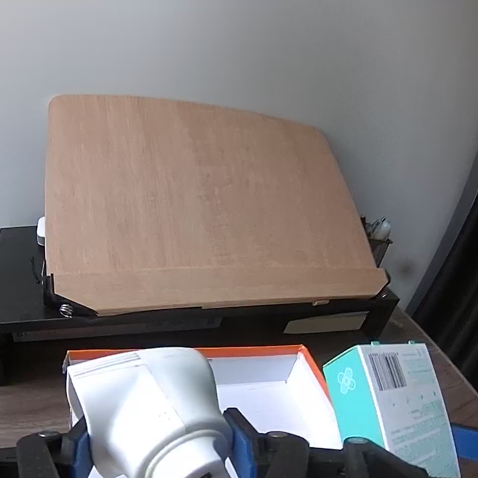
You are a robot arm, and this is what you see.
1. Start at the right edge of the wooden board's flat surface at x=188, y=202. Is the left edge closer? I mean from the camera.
Yes.
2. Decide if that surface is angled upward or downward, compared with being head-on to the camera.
Upward.
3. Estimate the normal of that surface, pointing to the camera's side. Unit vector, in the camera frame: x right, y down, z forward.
x=0.43, y=-0.46, z=-0.77
